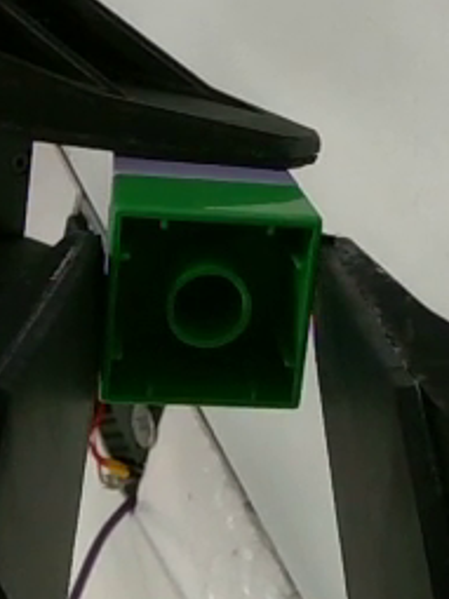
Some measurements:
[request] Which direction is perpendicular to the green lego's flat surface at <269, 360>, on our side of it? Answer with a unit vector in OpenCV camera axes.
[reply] (0.15, 0.31, -0.94)
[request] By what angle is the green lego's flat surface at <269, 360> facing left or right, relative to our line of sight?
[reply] 12° right
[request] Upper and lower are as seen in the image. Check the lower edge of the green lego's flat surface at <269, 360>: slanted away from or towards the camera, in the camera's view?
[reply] Away from the camera
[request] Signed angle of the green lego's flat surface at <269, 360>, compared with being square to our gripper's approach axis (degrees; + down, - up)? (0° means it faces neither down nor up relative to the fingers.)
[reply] -42
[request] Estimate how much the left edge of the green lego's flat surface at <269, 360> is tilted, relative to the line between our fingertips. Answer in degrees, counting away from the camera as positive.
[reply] -8
